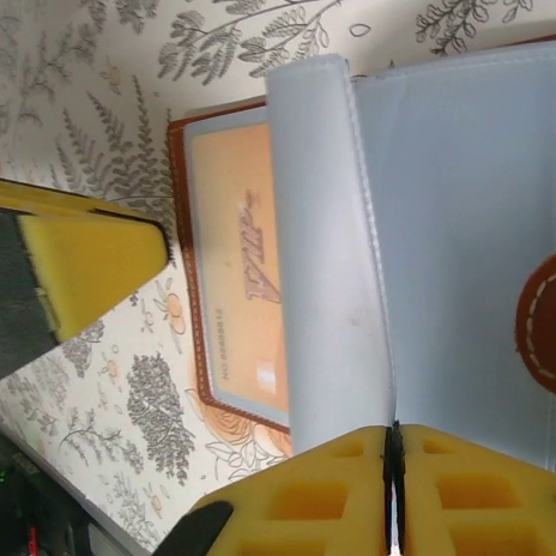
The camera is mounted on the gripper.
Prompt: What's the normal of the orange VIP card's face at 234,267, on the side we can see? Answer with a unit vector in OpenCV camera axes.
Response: [-0.76, 0.17, -0.63]

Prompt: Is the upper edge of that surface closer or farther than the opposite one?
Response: Closer.

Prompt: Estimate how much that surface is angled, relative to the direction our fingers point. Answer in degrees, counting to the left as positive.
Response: 38

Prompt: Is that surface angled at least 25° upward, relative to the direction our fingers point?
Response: No.

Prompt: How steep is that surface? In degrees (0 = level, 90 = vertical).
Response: 1°.

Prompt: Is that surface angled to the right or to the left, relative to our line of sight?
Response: Left.

